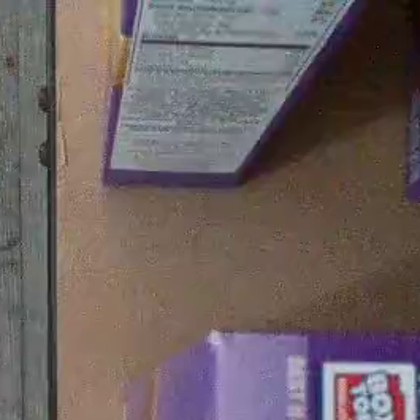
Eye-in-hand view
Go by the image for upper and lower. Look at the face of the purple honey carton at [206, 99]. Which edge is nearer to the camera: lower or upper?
Upper.
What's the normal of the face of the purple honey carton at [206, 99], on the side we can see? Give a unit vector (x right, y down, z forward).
[-0.01, 0.98, -0.21]
